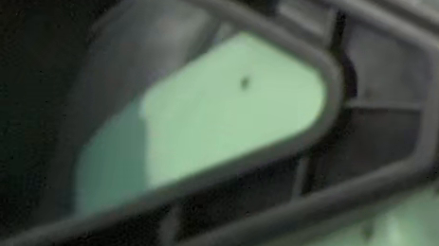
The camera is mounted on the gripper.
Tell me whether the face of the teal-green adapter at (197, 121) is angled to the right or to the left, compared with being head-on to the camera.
To the left
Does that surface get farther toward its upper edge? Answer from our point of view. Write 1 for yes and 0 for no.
1
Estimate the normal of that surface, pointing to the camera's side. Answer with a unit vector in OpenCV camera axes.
x=-0.81, y=-0.14, z=-0.57
